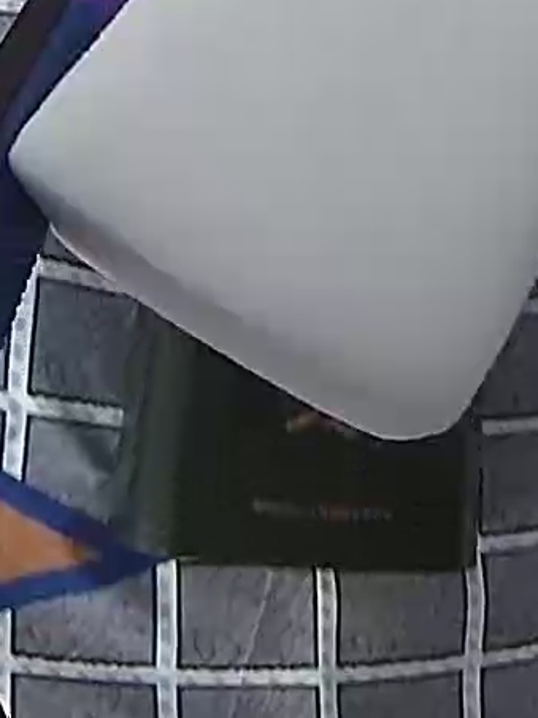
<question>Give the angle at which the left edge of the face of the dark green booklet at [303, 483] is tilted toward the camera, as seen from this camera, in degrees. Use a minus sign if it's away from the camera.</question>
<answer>14</answer>
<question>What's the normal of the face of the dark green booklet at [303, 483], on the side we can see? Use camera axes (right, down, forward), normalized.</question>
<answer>[0.20, -0.09, -0.98]</answer>
